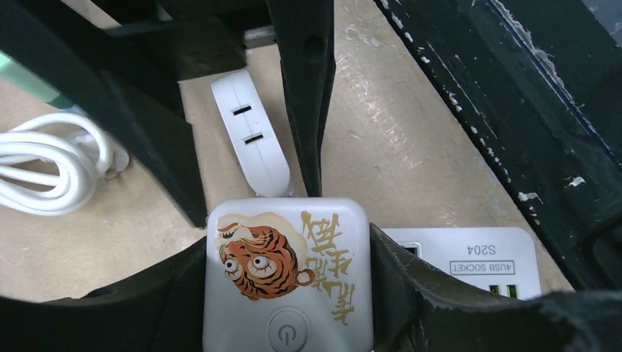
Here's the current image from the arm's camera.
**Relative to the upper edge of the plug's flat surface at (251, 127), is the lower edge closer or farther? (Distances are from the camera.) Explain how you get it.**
Normal (right, down, forward): x=-0.09, y=-0.22, z=-0.97
Result: closer

